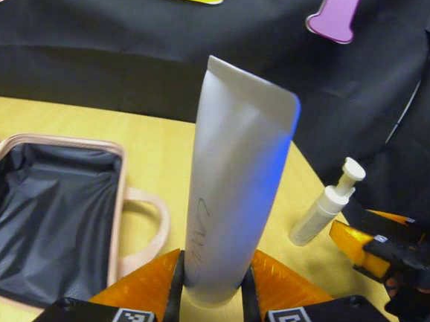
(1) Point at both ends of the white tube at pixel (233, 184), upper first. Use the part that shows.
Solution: (255, 61) and (206, 307)
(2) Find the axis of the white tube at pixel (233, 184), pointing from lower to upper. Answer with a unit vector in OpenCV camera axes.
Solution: x=0.11, y=-0.91, z=-0.40
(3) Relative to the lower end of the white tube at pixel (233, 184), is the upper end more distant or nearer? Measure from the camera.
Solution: Nearer.
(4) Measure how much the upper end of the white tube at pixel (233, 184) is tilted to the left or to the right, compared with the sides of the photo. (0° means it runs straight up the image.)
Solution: To the right by 11°.
